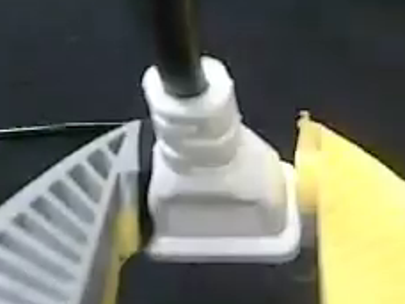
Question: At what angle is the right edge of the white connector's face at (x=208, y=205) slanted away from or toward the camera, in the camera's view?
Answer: Toward by 2°

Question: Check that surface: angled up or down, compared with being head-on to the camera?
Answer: Down

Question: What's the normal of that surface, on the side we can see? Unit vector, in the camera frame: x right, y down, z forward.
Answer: x=-0.04, y=0.57, z=-0.82

